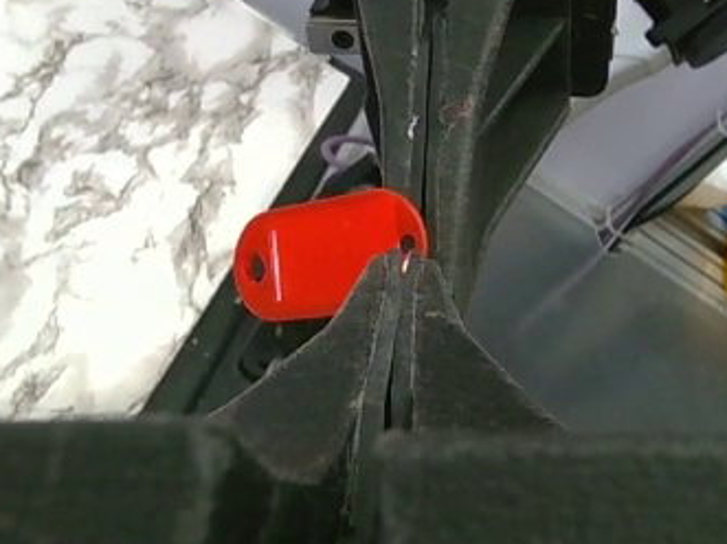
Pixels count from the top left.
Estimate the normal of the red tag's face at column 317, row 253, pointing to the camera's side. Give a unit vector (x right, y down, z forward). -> [-0.40, 0.21, -0.89]
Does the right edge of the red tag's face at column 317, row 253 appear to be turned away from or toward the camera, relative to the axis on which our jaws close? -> toward
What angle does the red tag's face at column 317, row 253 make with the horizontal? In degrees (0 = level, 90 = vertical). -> 68°
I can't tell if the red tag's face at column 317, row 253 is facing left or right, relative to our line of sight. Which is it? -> left
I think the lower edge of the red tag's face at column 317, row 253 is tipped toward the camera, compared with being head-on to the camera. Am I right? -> no
